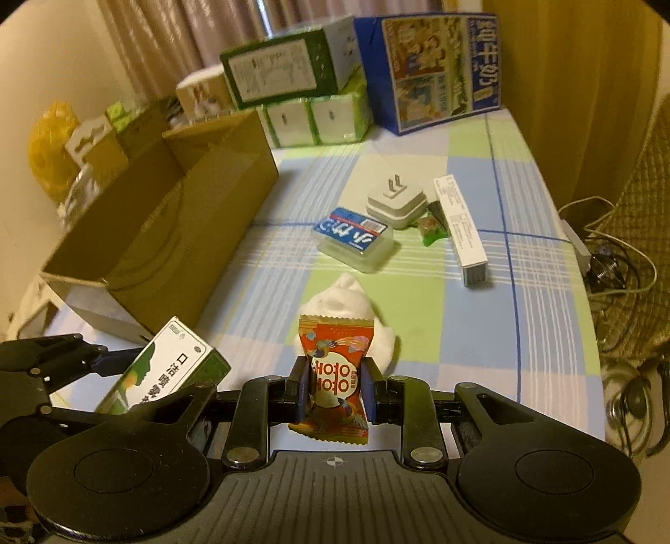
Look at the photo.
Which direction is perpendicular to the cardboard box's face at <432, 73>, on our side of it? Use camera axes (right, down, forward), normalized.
x=0.38, y=0.64, z=-0.67

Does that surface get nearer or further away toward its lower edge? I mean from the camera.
Further away.

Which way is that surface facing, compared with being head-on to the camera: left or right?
Right.

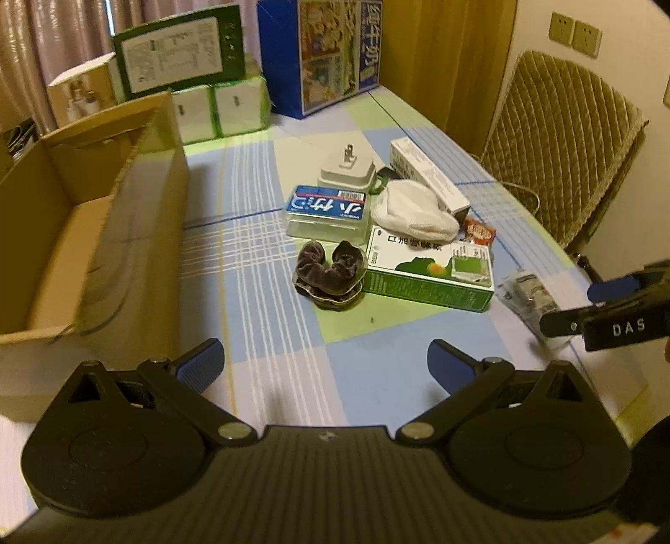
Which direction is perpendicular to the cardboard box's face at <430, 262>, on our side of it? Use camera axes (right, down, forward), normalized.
x=0.01, y=-0.64, z=-0.77

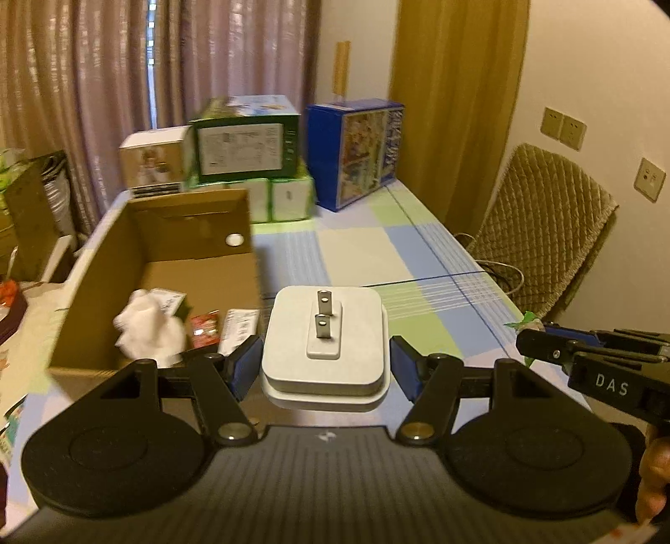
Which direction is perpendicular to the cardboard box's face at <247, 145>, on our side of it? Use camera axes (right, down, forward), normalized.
x=0.25, y=0.62, z=-0.74

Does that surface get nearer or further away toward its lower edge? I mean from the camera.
Further away.

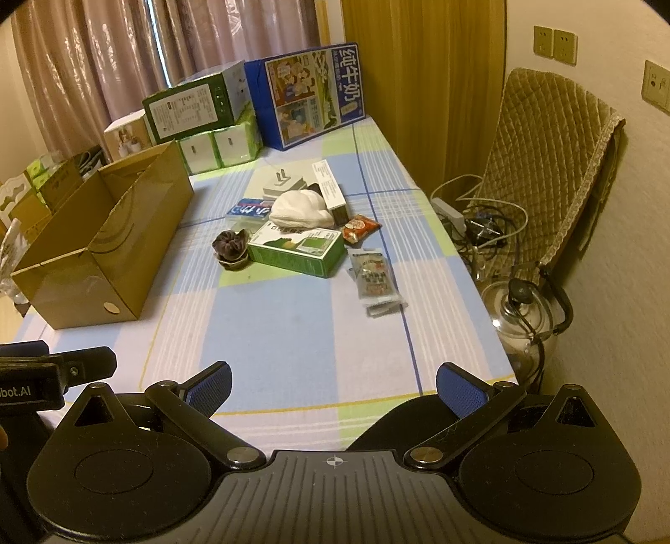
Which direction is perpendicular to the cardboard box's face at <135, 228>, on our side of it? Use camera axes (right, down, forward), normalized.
x=0.99, y=-0.12, z=0.00

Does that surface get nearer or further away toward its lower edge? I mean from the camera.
Nearer.

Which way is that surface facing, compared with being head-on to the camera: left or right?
Right.

